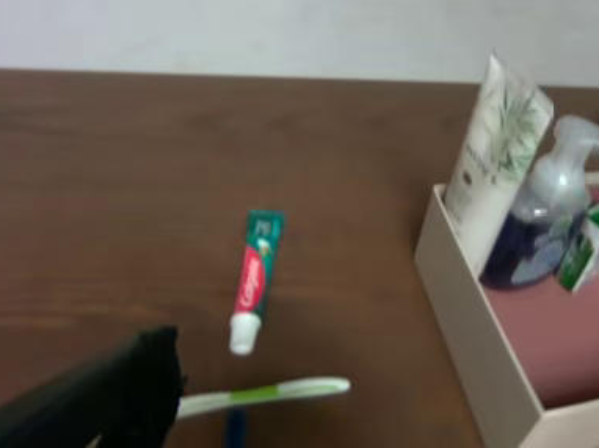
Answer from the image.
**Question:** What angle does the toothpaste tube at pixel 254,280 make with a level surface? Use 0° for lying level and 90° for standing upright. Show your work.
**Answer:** Ends: lower 240,355; upper 268,210
Axis, upper to lower (right, down, forward): (-0.07, 0.68, -0.73)
Up: (0.03, -0.68, -0.73)
Result: 4 degrees

